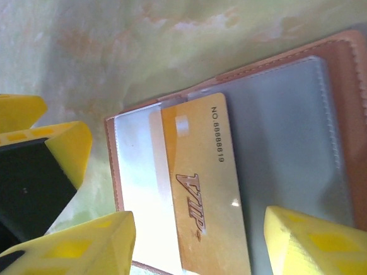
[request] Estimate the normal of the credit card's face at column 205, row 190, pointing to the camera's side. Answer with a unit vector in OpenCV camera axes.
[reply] (-0.67, 0.07, -0.74)
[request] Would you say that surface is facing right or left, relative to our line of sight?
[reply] left
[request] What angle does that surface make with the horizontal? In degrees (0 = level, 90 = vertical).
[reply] 1°
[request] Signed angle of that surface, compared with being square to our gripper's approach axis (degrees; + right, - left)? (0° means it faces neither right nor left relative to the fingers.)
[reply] -41
